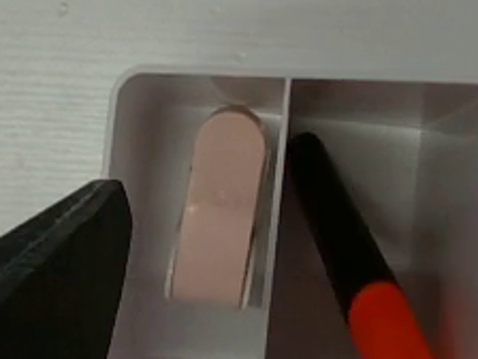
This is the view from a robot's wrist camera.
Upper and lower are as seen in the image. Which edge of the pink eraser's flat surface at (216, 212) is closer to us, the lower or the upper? Upper
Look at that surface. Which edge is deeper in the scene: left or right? Left
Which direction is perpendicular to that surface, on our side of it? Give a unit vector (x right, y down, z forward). [-0.13, 0.17, -0.98]
